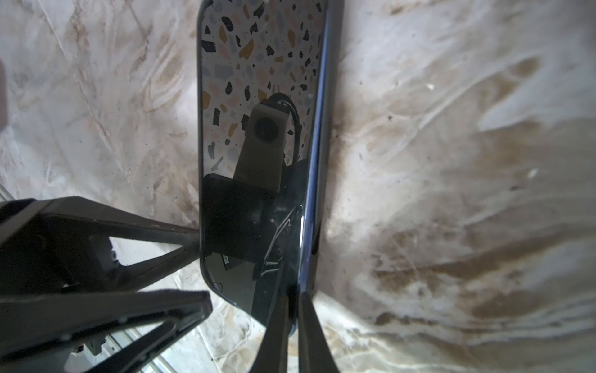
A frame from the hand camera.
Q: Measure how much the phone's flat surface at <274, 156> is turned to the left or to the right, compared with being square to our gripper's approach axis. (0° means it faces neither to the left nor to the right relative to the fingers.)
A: 28° left
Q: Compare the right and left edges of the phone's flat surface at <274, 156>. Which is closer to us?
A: right
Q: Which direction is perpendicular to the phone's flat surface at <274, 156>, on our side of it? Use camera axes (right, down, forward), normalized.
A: [-0.42, 0.15, -0.90]
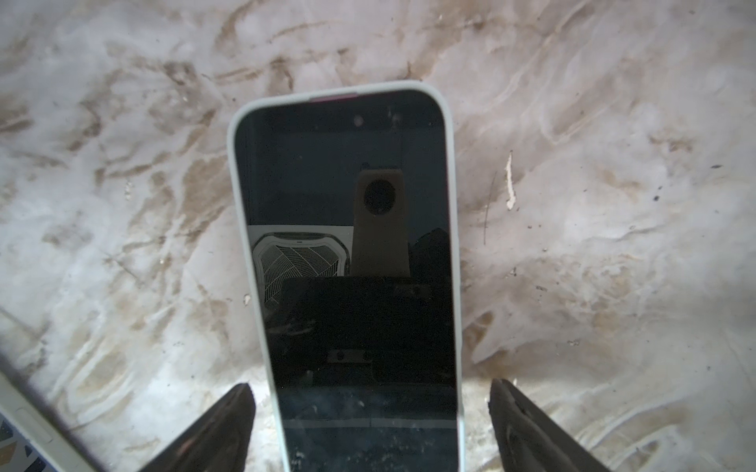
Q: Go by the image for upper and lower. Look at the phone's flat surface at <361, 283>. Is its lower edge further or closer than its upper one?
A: further
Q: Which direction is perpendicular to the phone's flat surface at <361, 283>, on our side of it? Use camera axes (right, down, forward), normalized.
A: [0.00, 0.09, -1.00]
